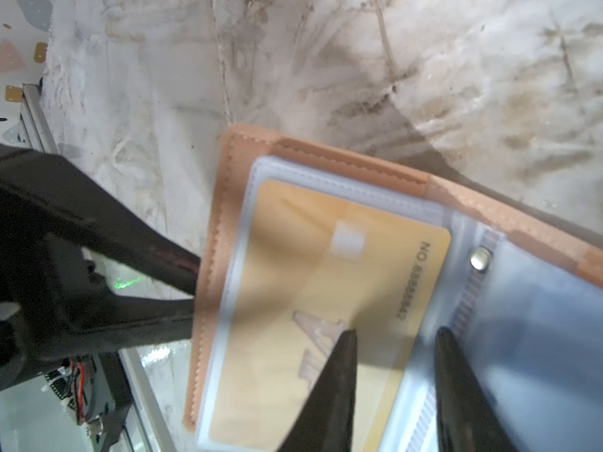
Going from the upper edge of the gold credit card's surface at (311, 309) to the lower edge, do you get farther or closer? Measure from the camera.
Farther.

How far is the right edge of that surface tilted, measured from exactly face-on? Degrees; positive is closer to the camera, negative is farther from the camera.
17

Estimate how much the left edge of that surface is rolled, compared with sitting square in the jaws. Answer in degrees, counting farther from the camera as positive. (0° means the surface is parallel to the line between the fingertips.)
0

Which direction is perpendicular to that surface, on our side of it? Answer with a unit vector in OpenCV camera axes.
(-0.28, 0.37, -0.88)

